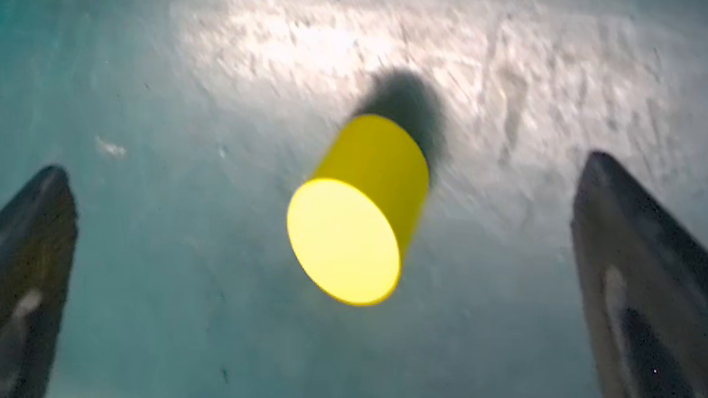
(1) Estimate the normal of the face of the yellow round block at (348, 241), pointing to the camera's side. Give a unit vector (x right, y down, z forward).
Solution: x=-0.33, y=0.52, z=-0.79
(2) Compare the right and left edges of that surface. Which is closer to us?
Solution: The right edge
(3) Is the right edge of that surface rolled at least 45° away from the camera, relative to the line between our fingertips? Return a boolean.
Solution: False
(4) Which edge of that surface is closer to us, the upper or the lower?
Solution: The upper edge
